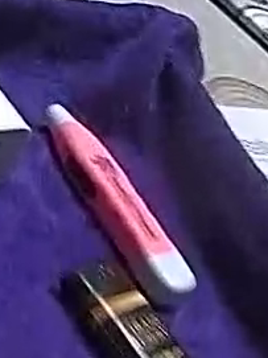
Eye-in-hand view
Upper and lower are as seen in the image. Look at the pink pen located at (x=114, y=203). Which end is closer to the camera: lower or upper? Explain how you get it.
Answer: Ends: upper (x=46, y=108); lower (x=180, y=299)
Axis, lower to upper (right, down, forward): (-0.53, -0.71, 0.46)
Result: lower
